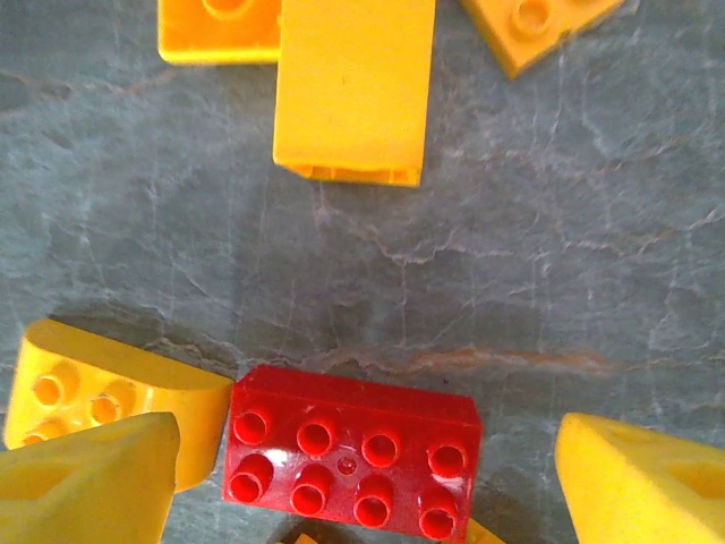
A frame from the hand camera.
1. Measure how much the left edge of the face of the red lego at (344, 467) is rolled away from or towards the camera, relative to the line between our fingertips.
Away from the camera by 5°.
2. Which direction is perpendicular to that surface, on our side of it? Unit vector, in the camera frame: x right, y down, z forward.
[-0.10, 0.04, -0.99]
